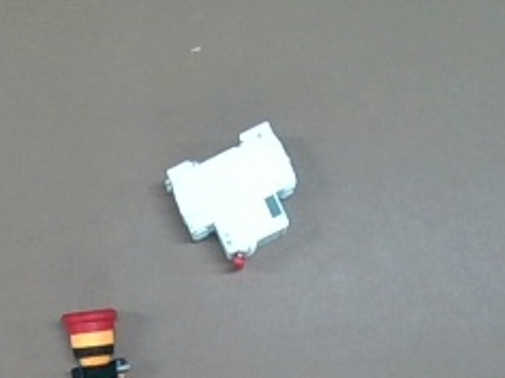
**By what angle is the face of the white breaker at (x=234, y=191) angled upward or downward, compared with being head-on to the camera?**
11 degrees upward

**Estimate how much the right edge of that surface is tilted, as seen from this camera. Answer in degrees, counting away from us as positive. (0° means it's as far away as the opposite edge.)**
0

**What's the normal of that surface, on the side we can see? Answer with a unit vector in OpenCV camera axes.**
(0.02, -0.19, -0.98)

